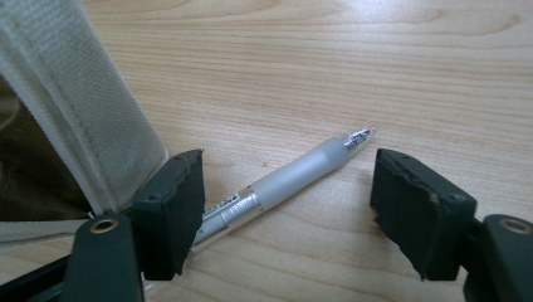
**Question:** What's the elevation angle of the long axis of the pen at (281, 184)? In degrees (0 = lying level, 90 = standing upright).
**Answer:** 0 degrees.

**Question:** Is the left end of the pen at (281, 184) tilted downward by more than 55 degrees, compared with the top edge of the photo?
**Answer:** No.

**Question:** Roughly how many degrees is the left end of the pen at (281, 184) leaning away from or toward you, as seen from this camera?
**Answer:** Toward me by 6 degrees.

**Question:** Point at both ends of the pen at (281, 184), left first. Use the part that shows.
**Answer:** (186, 240) and (374, 128)

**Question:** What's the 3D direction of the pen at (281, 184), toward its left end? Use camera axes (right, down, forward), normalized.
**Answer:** [-0.86, 0.50, -0.11]

